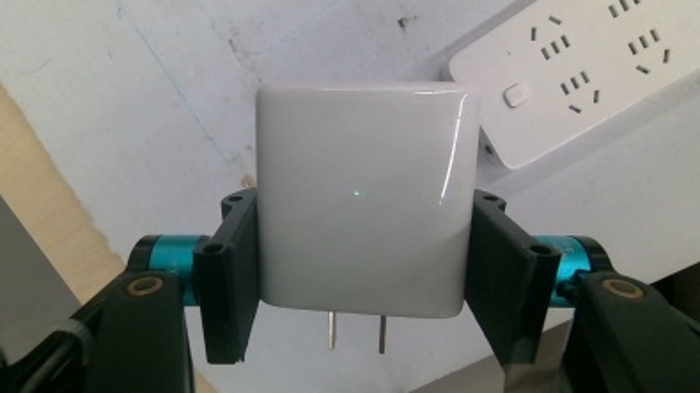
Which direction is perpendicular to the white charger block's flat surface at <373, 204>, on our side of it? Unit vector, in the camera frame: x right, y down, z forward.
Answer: (-0.04, 0.16, -0.99)
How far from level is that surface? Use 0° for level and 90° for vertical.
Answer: 2°
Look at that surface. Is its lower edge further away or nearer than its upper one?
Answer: Further away
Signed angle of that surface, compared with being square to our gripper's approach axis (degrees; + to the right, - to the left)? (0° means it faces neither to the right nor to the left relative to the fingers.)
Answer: -6
